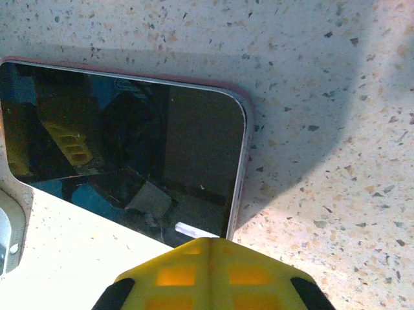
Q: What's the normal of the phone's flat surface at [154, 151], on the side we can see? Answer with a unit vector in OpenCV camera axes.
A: (-0.42, 0.24, -0.87)
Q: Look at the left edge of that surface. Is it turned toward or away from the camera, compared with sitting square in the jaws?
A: away
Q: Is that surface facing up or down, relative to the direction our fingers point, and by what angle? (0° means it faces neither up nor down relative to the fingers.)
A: up by 10°
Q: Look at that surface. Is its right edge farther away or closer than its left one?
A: closer
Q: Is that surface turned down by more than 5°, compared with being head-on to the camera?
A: yes
